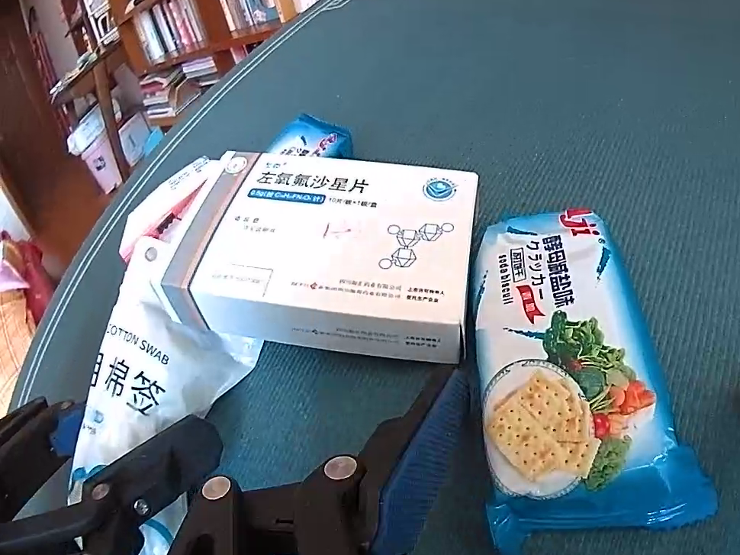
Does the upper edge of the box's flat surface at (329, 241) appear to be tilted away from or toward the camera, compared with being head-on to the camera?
away
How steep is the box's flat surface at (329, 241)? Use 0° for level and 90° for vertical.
19°
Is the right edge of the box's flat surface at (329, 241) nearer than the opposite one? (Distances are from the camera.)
yes
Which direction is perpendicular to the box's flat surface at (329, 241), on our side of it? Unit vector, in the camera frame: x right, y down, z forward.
(-0.11, -0.58, -0.81)
